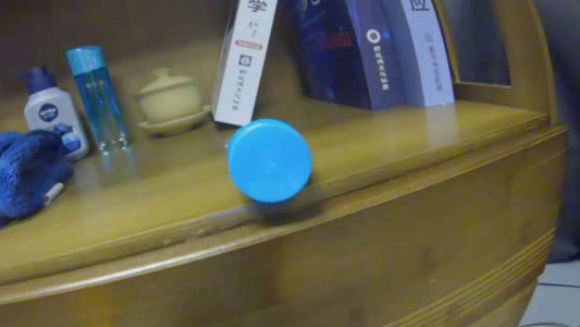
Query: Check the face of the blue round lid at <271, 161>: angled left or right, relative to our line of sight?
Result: right
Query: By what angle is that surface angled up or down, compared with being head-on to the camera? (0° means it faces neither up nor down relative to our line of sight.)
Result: down by 2 degrees
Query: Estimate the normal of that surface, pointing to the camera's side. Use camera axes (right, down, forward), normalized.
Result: (0.19, 0.04, -0.98)
